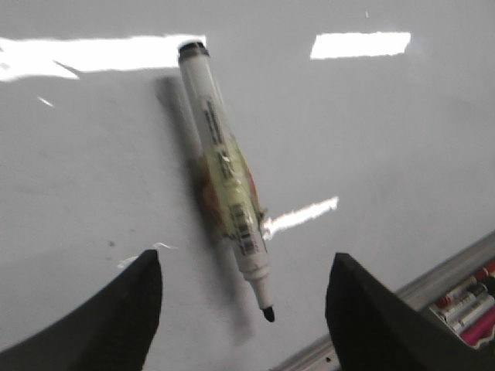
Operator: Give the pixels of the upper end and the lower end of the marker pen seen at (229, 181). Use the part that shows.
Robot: (186, 43) and (272, 321)
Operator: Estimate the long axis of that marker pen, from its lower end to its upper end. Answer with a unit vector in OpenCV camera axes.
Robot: [-0.30, -0.96, -0.02]
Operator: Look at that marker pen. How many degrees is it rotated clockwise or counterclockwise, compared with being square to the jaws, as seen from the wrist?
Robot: counterclockwise by 21°
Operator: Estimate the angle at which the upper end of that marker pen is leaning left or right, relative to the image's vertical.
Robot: left by 17°
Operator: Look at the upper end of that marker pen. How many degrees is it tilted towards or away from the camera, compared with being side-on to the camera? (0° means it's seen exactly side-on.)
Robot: 0°
